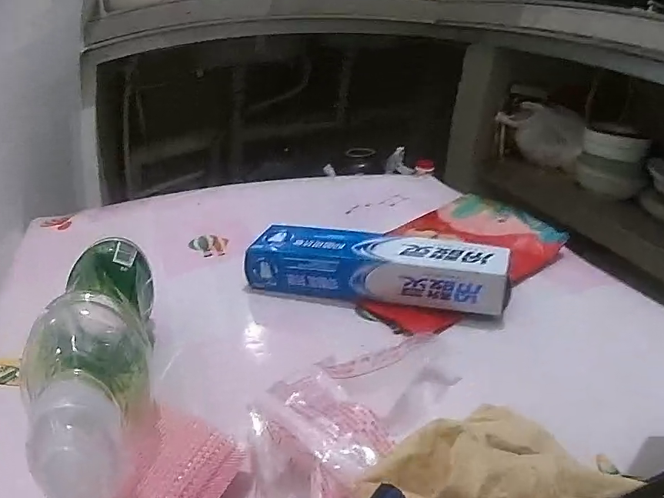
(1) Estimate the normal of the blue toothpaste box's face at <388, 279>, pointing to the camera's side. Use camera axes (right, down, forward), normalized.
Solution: [-0.37, 0.39, -0.84]
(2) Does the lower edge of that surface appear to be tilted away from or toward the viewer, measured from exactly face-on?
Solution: away from the viewer
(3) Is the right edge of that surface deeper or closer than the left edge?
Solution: closer
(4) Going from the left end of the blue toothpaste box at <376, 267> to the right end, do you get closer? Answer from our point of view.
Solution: yes
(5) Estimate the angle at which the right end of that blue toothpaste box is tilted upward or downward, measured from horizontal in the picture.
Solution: downward by 7°
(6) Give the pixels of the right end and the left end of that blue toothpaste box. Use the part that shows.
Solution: <509, 286> and <245, 253>
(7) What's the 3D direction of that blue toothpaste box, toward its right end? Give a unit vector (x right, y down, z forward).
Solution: [0.91, 0.12, -0.39]
